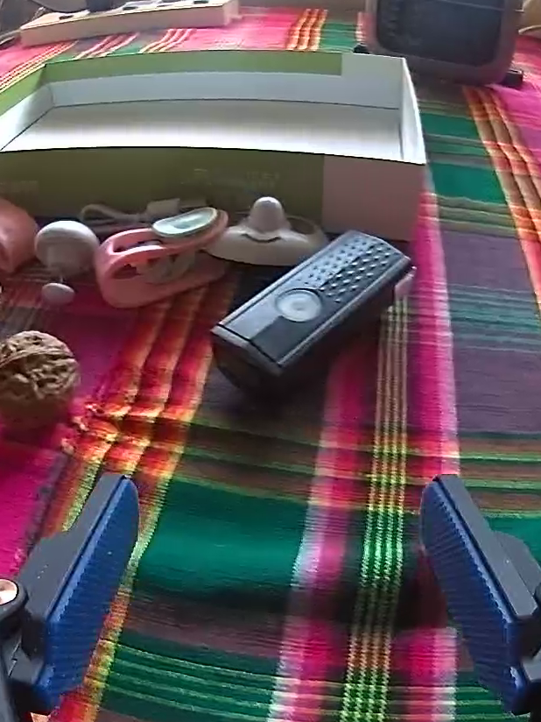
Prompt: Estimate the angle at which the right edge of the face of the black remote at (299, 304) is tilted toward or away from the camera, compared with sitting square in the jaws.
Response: Toward by 2°.

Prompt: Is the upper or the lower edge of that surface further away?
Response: Upper.

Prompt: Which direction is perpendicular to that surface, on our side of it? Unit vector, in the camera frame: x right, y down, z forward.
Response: [-0.03, -0.65, -0.76]

